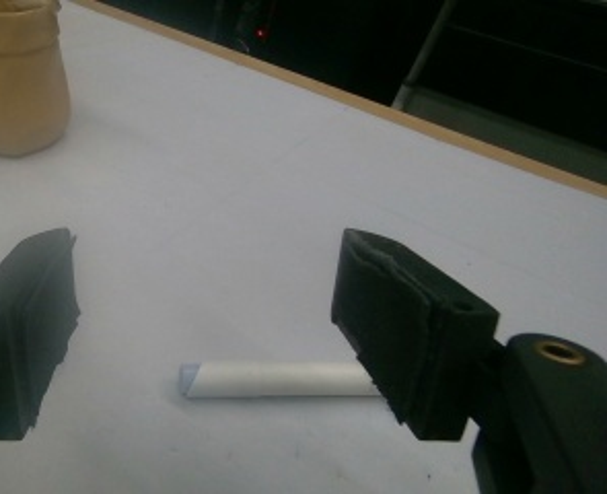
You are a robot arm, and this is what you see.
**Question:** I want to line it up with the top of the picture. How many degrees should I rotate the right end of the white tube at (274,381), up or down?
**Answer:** 0°

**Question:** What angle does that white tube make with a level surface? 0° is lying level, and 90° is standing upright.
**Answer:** 1°

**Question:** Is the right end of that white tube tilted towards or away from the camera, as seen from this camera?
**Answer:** Away

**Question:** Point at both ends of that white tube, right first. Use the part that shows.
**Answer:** (378,380) and (180,381)

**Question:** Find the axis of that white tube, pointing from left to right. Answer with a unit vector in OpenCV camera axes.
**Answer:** [0.89, 0.05, 0.45]

